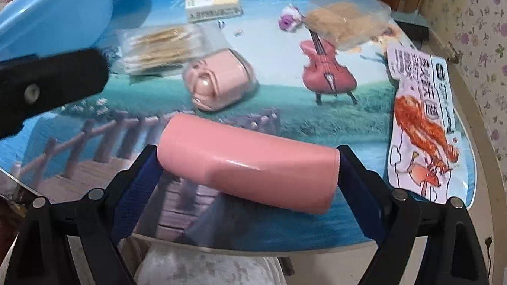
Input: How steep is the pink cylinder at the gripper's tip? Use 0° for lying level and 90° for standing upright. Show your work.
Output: Ends: right x=336, y=187; left x=161, y=135
Axis, left to right (right, down, forward): (0.95, 0.27, -0.15)
Up: (-0.02, -0.51, -0.86)
Result: 2 deg
